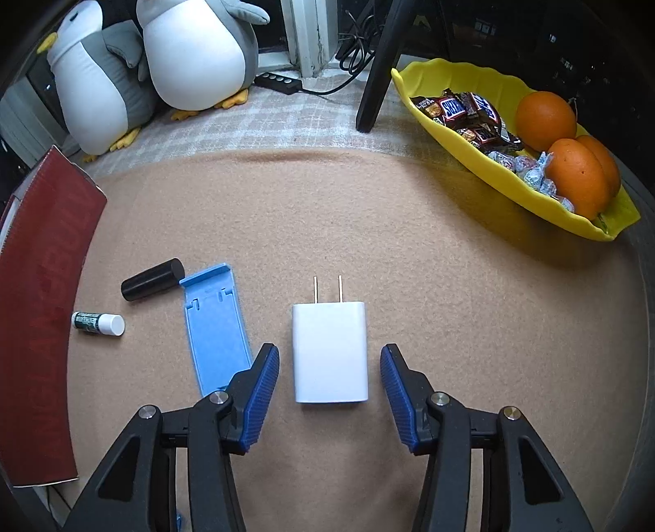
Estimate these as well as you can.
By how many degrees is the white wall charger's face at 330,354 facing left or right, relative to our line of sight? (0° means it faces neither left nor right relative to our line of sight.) Left by 4 deg.
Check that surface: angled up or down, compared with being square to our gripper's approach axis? Up.
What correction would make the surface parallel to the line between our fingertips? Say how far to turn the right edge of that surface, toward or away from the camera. Turn it away from the camera by 4 deg.
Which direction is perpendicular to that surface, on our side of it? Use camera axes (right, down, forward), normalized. [-0.08, -0.36, -0.93]
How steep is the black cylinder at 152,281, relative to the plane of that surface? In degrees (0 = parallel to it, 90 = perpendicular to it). 1 deg.
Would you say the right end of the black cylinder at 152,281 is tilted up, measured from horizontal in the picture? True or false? True.
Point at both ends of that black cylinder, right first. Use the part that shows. 183,268 and 122,294
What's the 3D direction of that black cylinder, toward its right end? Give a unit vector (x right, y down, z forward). [0.96, -0.28, 0.04]
